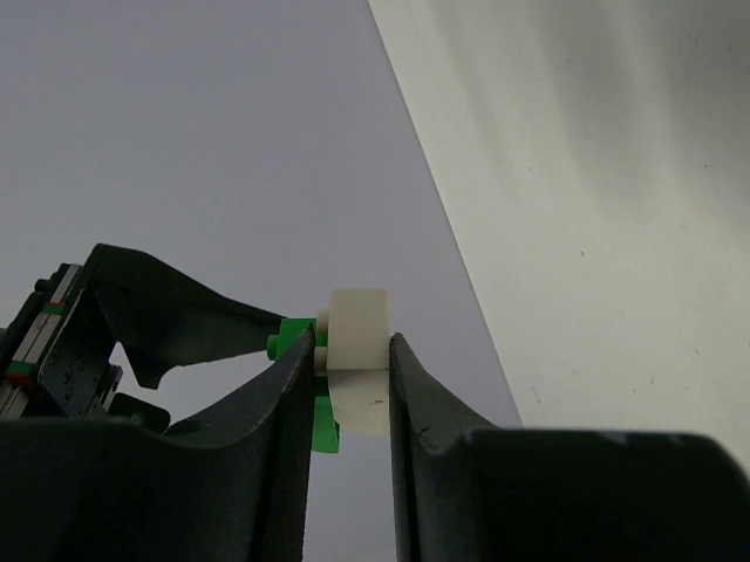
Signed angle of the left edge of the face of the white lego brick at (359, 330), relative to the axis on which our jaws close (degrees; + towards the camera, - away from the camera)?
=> 0
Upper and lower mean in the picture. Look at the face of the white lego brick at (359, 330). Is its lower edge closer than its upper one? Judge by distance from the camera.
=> Yes.
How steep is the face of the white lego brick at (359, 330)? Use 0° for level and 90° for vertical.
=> 74 deg.
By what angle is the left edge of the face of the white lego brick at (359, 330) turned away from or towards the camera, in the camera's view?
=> Away by 1 deg.
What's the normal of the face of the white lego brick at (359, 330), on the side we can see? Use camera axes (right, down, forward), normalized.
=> [0.01, -0.60, -0.80]
